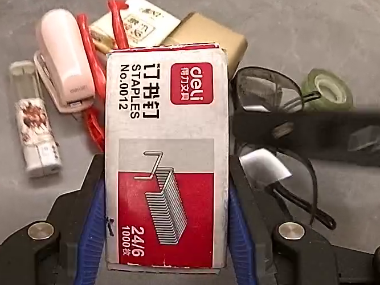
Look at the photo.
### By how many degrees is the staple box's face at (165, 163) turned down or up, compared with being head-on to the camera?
3 degrees down

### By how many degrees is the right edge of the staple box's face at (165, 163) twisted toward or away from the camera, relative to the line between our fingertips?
9 degrees toward

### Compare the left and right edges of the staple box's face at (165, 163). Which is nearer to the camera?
right

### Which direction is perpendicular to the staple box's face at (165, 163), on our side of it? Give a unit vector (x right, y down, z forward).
x=-0.08, y=0.00, z=-1.00

